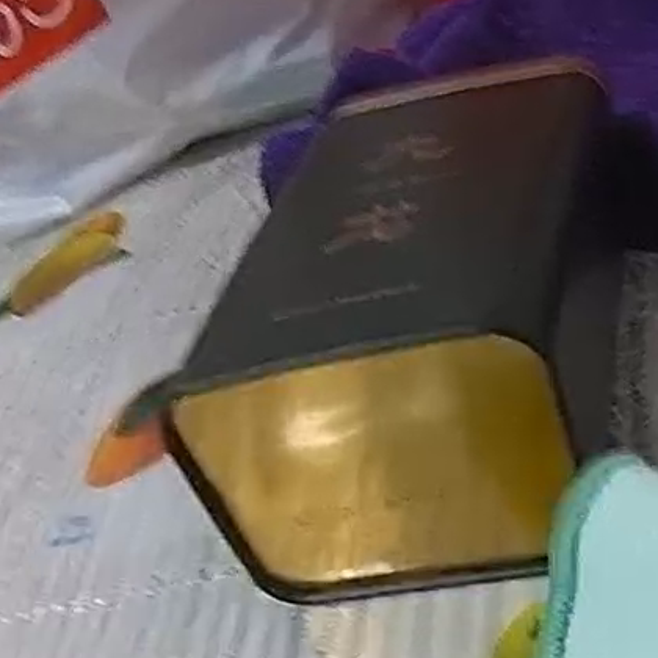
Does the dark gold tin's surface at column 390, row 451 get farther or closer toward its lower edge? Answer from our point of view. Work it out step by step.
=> Normal (right, down, forward): x=-0.25, y=0.61, z=-0.75
Result: Farther.
